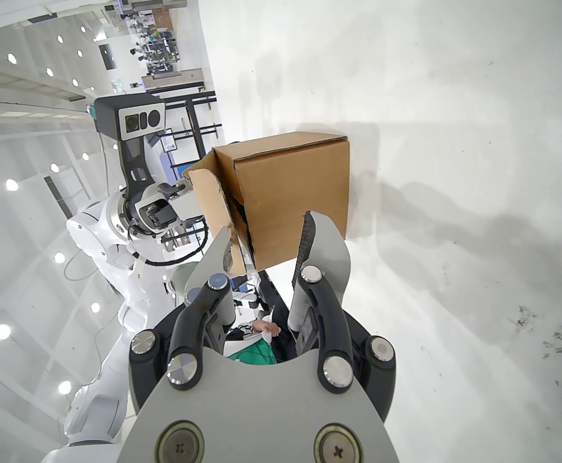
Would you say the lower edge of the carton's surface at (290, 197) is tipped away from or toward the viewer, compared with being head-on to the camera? Away
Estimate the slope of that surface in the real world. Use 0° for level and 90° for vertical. 88°
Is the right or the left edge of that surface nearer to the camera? Left
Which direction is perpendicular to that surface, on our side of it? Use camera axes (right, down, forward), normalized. x=0.43, y=0.42, z=-0.80
